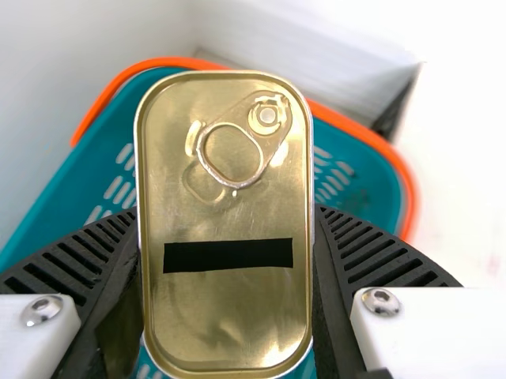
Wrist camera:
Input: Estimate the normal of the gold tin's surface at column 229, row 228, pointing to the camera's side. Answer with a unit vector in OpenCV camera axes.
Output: [0.05, 0.01, -1.00]
